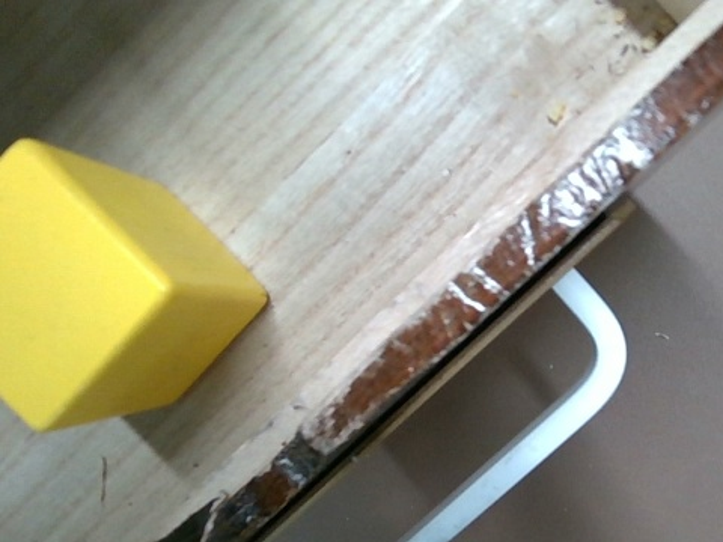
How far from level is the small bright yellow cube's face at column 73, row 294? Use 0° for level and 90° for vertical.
3°
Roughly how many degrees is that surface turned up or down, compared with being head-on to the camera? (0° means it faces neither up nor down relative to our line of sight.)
2° up
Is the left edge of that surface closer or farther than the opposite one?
farther
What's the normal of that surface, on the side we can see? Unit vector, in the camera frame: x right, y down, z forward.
(-0.26, -0.08, -0.96)
